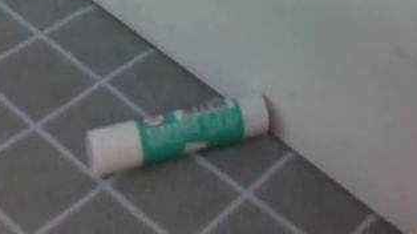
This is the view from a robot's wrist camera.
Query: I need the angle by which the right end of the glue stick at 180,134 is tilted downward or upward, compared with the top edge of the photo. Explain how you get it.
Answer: Ends: right 269,112; left 87,157
Result: Upward by 14 degrees.
